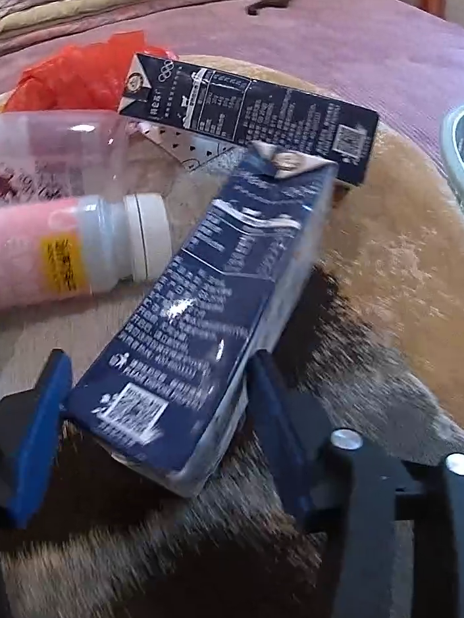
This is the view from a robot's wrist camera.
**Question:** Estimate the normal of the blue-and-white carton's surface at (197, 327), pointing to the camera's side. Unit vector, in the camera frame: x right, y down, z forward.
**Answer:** (0.06, -0.51, -0.86)

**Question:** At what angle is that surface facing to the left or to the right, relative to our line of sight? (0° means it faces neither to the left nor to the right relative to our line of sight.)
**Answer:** 0 degrees

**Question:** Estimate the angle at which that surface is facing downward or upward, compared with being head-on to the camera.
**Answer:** upward by 28 degrees

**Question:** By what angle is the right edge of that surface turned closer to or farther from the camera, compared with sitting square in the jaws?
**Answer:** closer to the camera by 4 degrees

